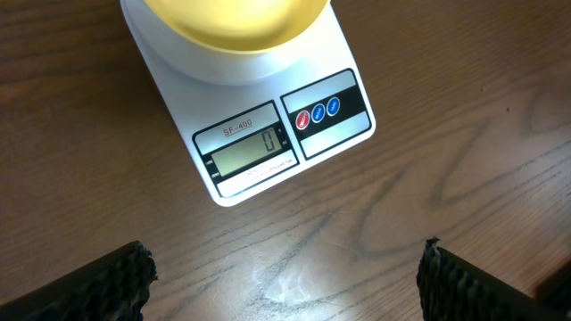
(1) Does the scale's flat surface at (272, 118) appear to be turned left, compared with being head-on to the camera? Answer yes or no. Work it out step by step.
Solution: Normal (right, down, forward): [0.27, 0.08, -0.96]
Result: no
